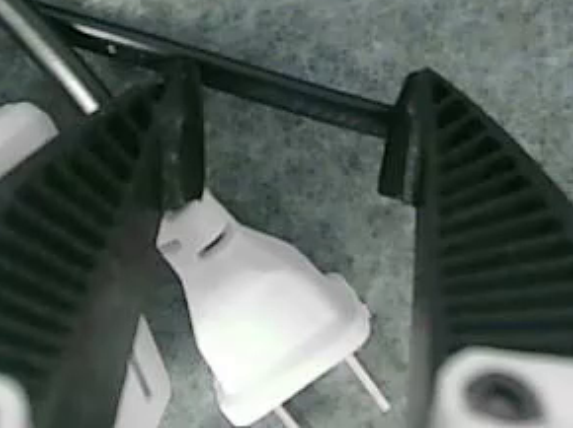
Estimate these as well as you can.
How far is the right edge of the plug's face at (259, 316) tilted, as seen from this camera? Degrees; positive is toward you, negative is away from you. -8
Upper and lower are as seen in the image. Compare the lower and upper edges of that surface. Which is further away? Lower.
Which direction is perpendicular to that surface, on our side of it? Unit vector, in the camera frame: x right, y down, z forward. x=0.16, y=0.33, z=-0.93
